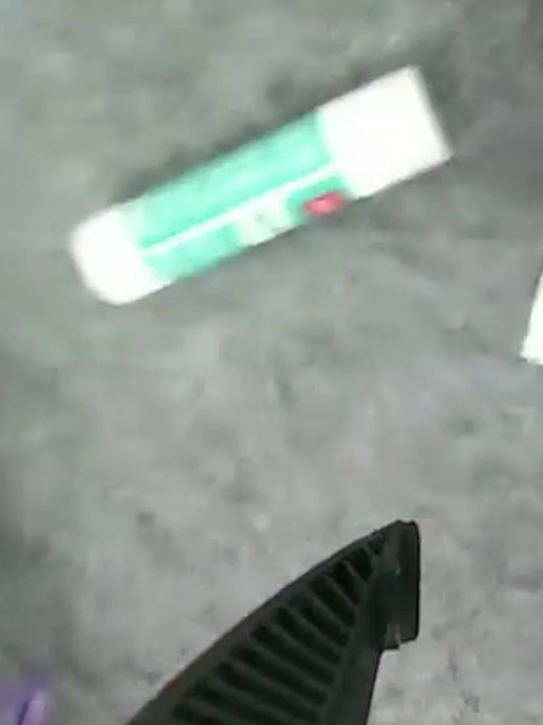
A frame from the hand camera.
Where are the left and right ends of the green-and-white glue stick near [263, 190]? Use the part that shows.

[82, 278] and [433, 107]

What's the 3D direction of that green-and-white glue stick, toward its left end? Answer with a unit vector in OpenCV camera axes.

[-0.84, 0.39, 0.38]

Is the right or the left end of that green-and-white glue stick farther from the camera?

left

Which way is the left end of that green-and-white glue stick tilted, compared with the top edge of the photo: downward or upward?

down

